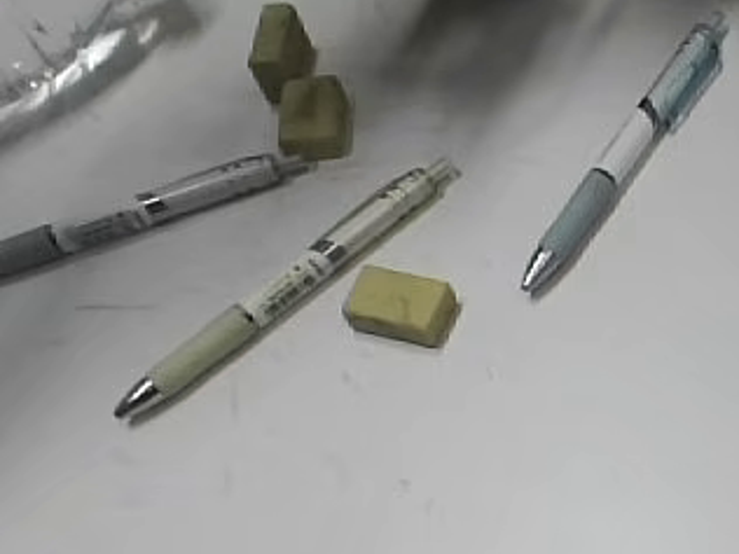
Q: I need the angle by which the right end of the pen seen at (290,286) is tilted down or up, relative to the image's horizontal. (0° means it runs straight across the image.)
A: Up by 38°
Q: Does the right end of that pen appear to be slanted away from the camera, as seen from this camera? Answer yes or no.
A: Yes
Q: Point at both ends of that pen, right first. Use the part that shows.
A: (449,161) and (120,419)
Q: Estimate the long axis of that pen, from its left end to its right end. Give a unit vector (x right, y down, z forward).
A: x=0.74, y=-0.63, z=0.23
